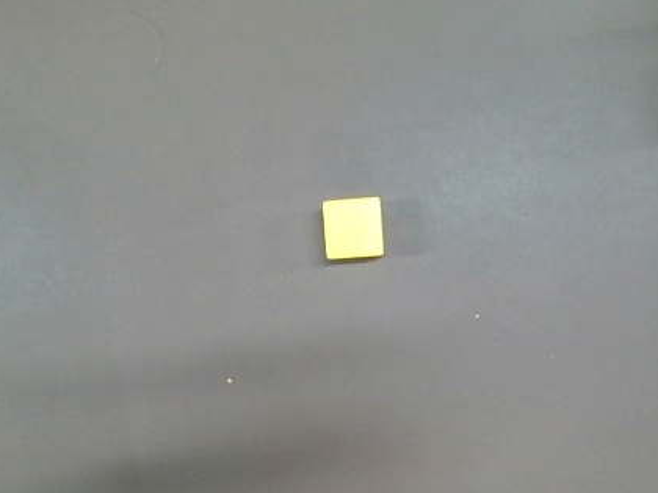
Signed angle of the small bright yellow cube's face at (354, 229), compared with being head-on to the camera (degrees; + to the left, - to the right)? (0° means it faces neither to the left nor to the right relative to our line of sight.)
4
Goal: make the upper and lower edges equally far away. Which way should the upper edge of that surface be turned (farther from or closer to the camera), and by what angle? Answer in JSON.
{"turn": "none", "degrees": 0}
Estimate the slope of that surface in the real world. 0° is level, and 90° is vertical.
3 degrees
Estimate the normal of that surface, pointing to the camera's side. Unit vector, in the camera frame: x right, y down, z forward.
[-0.11, 0.03, -0.99]
